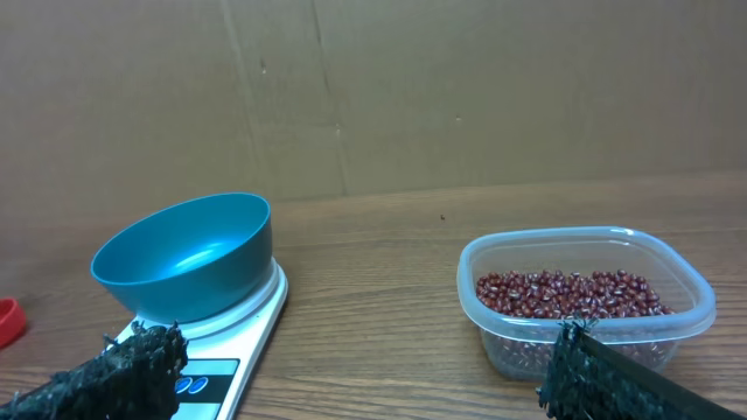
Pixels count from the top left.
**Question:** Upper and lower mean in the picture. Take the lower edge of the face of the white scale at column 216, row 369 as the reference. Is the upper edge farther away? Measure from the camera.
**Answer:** Yes

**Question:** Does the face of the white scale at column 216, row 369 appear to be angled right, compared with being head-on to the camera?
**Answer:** No

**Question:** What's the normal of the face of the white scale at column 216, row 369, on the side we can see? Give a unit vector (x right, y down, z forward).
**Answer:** (-0.14, -0.83, -0.54)

